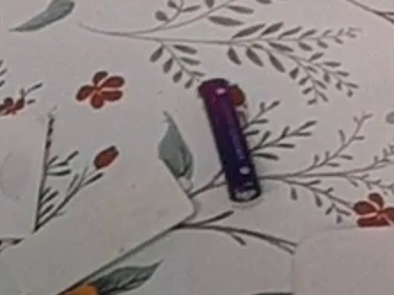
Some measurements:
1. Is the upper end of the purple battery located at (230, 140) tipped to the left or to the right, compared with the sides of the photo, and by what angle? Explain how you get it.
Ends: upper (212, 79); lower (247, 202)
Result: left by 16 degrees
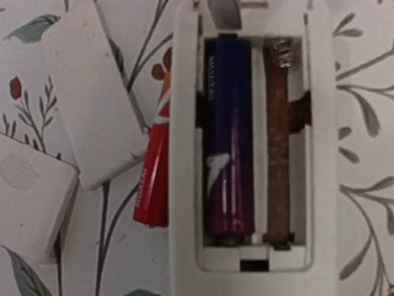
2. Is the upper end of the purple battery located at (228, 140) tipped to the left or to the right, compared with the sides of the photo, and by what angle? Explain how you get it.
Ends: upper (227, 36); lower (229, 243)
Result: left by 1 degree
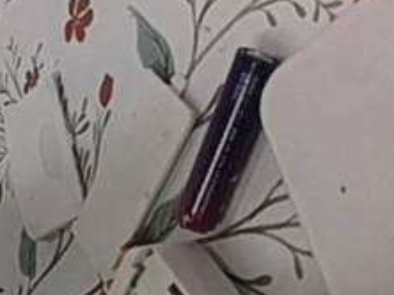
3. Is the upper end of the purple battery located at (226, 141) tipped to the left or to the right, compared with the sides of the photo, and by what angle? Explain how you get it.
Ends: upper (258, 51); lower (194, 231)
Result: right by 20 degrees
